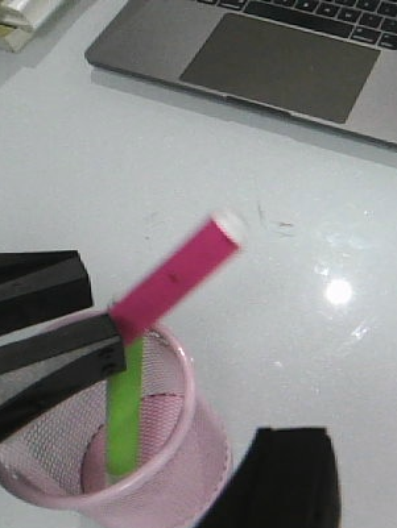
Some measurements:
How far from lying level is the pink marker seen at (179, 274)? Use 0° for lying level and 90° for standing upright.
41°.

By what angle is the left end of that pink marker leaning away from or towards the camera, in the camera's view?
40° away.

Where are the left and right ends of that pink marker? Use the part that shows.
(113, 333) and (240, 218)

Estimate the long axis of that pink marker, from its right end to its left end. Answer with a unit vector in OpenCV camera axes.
(-0.57, 0.54, 0.61)

